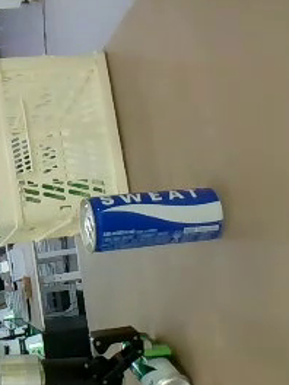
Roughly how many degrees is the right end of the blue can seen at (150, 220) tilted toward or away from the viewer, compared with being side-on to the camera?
away by 19 deg
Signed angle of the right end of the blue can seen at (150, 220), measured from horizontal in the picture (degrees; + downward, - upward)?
-6
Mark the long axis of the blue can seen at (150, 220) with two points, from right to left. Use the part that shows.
(222, 213) and (79, 228)
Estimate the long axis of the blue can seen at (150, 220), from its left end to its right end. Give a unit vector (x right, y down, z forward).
(0.94, -0.10, 0.31)
